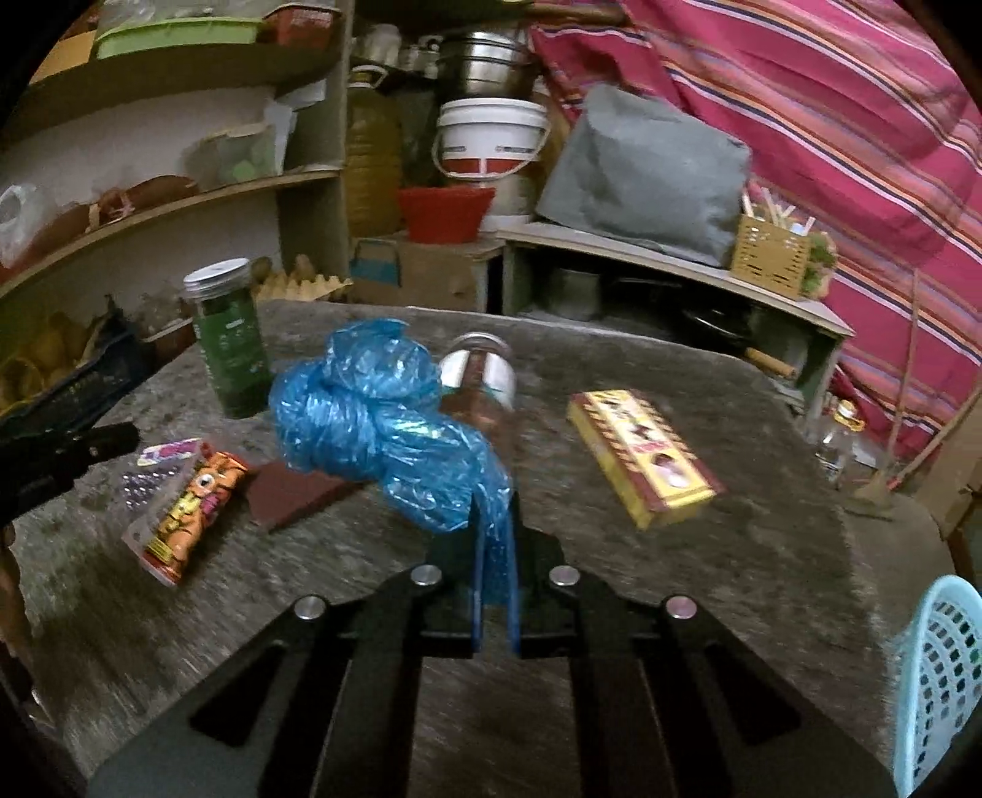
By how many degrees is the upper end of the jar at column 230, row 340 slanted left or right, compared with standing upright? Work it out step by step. Ends: upper column 216, row 263; lower column 251, row 415
Axis, lower to upper (right, down, forward): [0.03, -0.86, -0.51]
Up: [0.02, -0.82, -0.58]
Result: Right by 3°
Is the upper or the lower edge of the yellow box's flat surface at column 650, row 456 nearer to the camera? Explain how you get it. Normal (right, down, forward): [0.02, -0.83, -0.56]
Result: The lower edge
